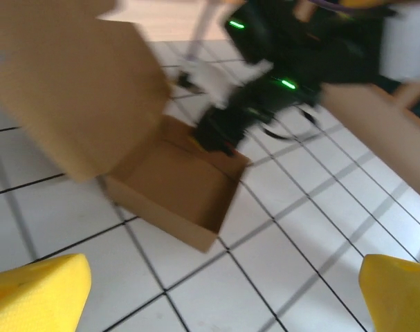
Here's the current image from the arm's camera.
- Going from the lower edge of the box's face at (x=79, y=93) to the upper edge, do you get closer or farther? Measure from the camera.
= farther
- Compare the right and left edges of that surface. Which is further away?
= right
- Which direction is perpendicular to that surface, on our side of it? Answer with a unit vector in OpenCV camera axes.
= x=0.77, y=-0.21, z=-0.60
